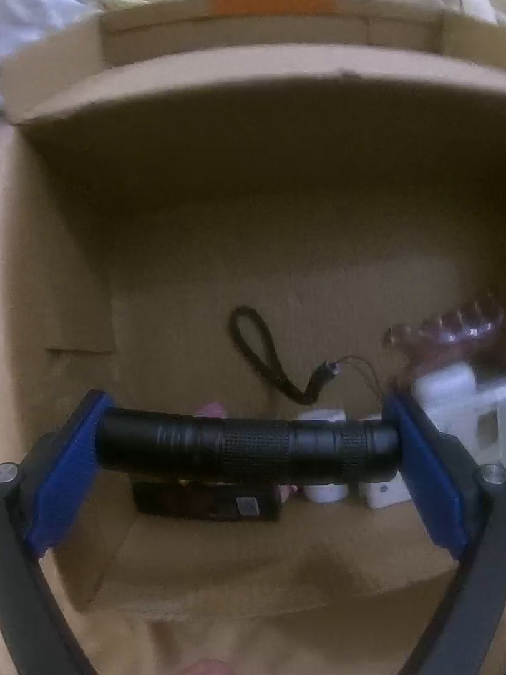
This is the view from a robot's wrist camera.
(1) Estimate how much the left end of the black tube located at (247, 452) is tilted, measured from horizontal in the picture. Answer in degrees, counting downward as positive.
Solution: -3
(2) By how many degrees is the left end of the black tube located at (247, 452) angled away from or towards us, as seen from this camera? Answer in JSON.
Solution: {"direction": "away", "degrees": 5}
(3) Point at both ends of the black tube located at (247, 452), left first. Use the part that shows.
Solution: (96, 437) and (399, 450)
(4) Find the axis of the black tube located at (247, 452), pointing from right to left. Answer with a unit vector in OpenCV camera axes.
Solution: x=-1.00, y=-0.02, z=0.08
